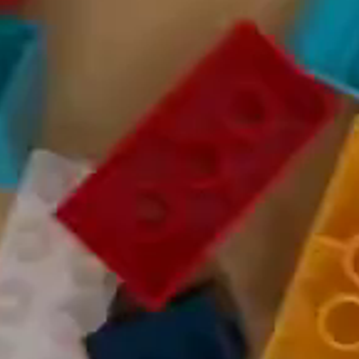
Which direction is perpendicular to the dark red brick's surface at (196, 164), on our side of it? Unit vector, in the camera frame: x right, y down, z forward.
[-0.02, -0.04, -1.00]
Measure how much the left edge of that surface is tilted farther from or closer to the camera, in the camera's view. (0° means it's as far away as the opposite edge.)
0°
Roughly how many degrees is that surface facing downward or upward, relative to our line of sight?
Up by 3°
